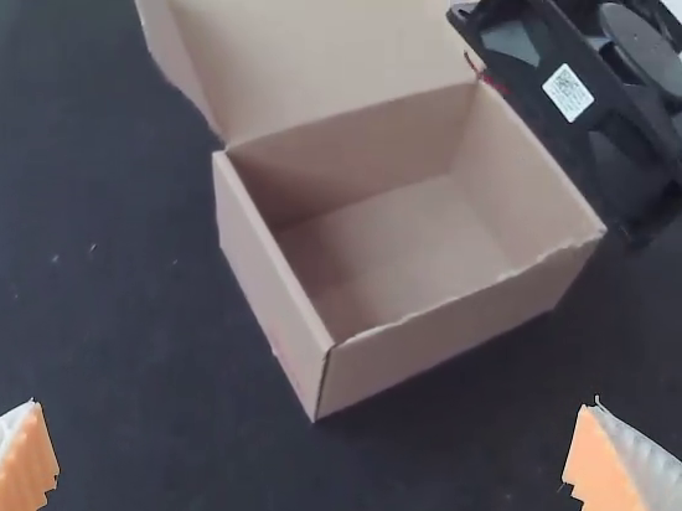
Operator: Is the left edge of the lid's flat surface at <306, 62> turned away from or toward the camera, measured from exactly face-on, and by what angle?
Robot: Toward by 12°
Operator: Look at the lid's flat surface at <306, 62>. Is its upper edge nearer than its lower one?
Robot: No
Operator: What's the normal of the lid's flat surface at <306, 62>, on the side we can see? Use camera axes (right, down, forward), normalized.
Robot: (0.22, -0.33, -0.92)
